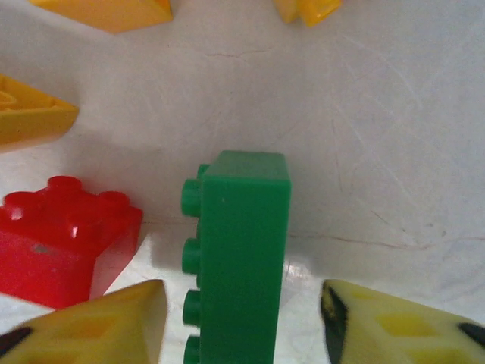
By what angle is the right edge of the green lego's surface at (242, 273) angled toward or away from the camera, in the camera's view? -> toward by 4°
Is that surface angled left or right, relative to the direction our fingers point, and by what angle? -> left by 4°
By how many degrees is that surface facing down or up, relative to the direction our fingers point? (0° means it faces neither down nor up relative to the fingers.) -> up by 10°
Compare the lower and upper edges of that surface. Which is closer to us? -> upper
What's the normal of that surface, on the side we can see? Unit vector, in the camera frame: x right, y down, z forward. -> [-0.06, 0.28, -0.96]
